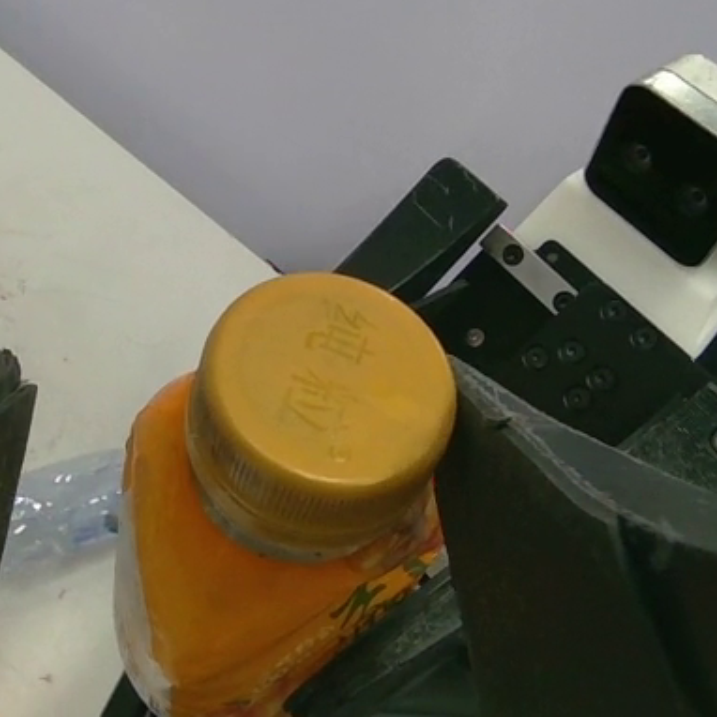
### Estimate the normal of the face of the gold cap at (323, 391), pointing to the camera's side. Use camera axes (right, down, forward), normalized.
x=0.26, y=-0.50, z=-0.82

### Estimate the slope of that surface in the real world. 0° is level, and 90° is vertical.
26 degrees

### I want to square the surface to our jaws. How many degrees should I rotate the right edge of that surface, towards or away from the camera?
turn it towards the camera by 9 degrees

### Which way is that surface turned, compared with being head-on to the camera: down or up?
up

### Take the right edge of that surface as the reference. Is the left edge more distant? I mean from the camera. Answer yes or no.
no

